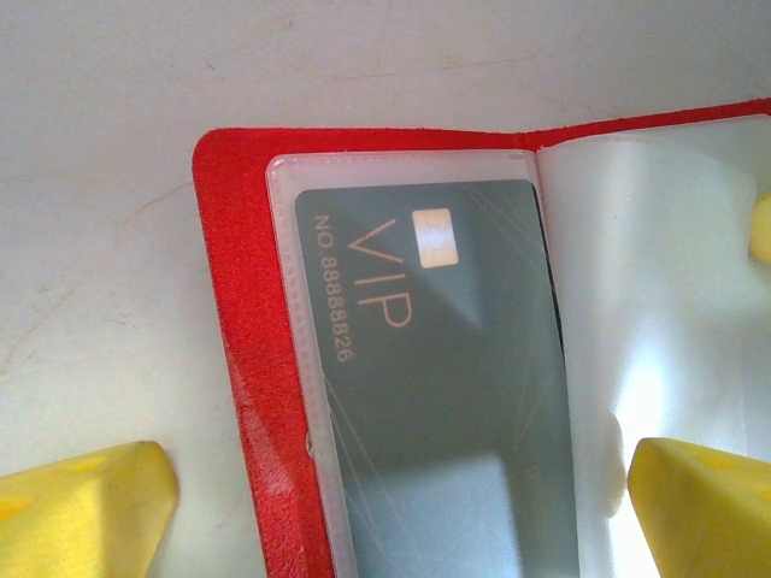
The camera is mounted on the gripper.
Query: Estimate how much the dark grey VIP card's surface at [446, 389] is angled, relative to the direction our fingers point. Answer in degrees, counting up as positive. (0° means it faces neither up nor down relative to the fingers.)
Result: 30
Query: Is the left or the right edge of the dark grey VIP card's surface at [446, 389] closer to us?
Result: left
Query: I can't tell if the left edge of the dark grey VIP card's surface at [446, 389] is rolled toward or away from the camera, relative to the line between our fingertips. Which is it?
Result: toward
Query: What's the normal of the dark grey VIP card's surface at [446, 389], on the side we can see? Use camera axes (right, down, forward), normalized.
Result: (0.29, -0.08, -0.95)
